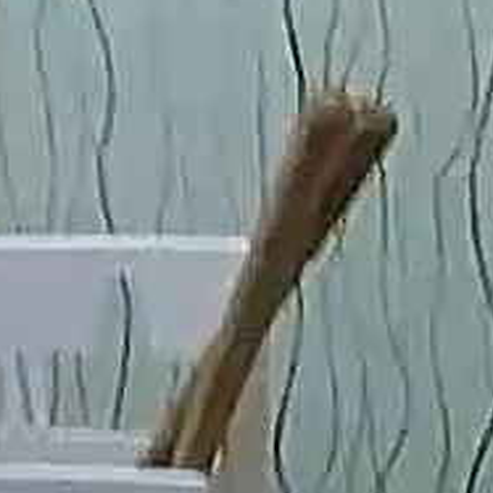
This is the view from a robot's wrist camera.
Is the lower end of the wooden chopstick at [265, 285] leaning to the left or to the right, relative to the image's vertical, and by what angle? left by 27 degrees
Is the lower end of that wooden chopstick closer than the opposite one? no
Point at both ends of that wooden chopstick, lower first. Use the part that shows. [169, 478] and [360, 95]
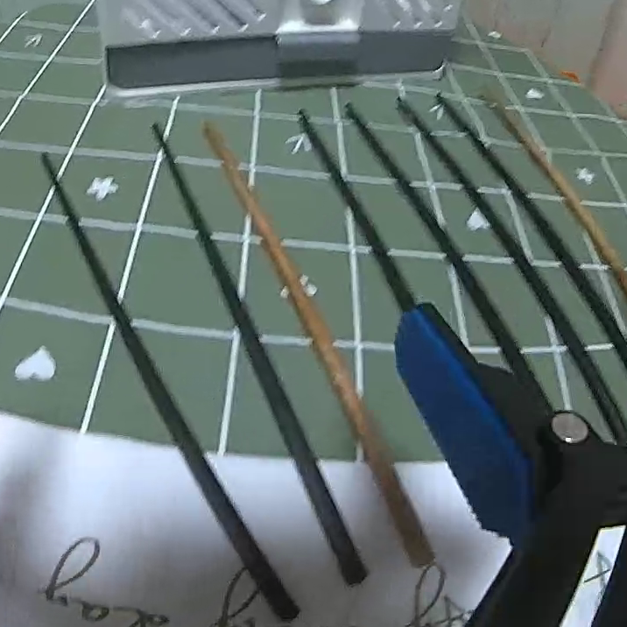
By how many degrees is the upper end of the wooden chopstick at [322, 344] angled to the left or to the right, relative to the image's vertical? left by 26 degrees
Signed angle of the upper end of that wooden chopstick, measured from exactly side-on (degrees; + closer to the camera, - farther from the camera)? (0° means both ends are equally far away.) -29
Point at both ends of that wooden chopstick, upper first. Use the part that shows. [207, 122] and [428, 565]
